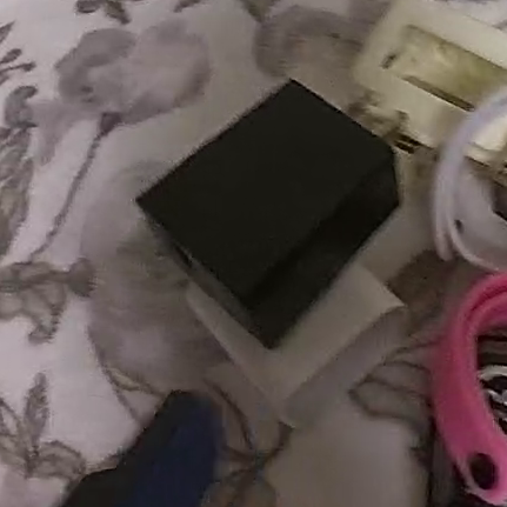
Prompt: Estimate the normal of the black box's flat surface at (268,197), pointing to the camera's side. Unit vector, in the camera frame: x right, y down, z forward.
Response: (-0.20, -0.51, -0.84)

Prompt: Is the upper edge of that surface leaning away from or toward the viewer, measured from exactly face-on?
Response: away

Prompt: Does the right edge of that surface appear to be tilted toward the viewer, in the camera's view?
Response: yes

